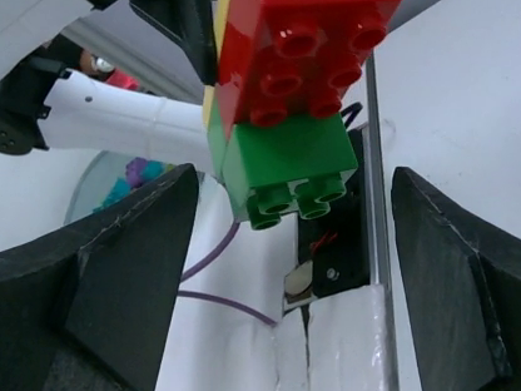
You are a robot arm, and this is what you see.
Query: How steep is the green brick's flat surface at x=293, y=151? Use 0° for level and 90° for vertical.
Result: 58 degrees
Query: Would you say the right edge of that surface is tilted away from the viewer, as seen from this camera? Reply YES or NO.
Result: YES
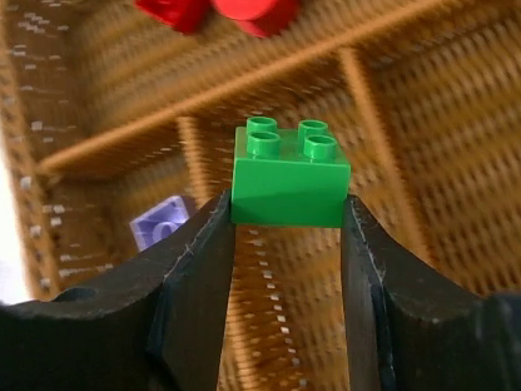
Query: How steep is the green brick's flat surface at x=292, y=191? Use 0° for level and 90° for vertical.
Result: 31 degrees
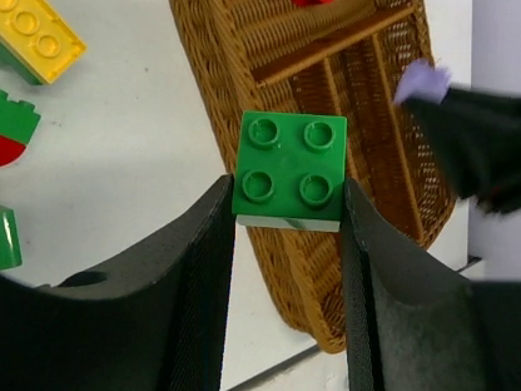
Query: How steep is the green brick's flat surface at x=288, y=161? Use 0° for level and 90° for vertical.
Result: 54 degrees
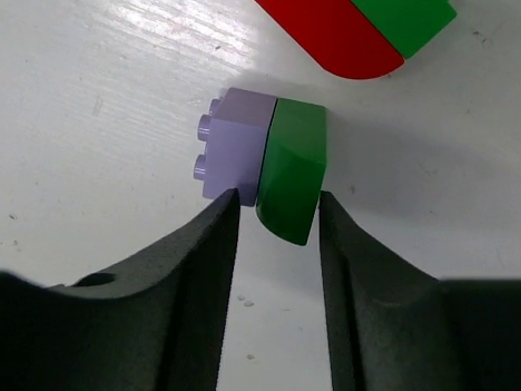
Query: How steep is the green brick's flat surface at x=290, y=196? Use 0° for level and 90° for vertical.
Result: 6 degrees
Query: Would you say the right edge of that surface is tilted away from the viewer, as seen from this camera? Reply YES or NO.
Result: NO
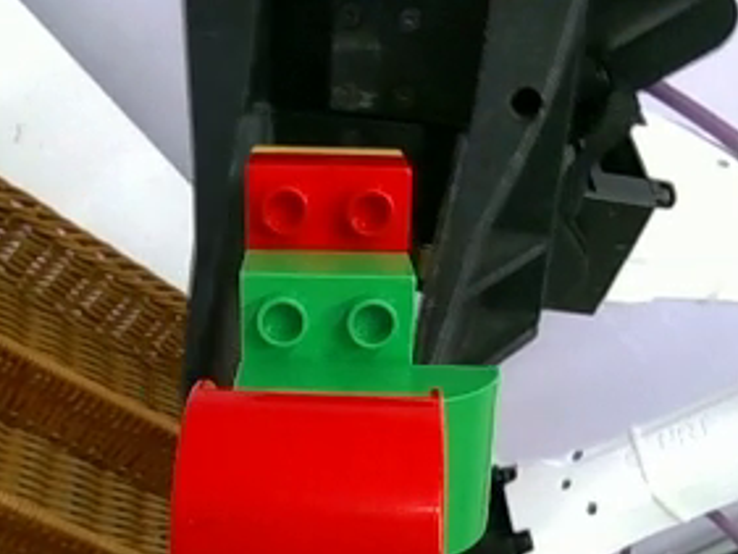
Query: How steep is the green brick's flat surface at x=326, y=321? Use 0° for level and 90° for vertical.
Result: 75 degrees
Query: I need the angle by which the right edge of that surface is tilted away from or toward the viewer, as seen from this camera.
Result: toward by 3 degrees
